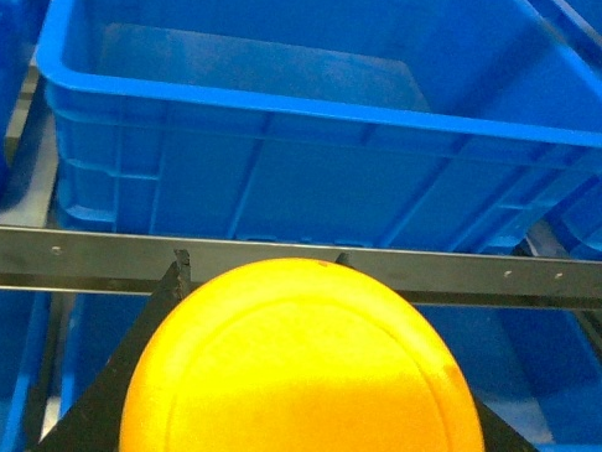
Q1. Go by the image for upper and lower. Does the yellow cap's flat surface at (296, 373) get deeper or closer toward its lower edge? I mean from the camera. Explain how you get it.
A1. Normal (right, down, forward): x=0.22, y=-0.44, z=-0.87
Result: Closer

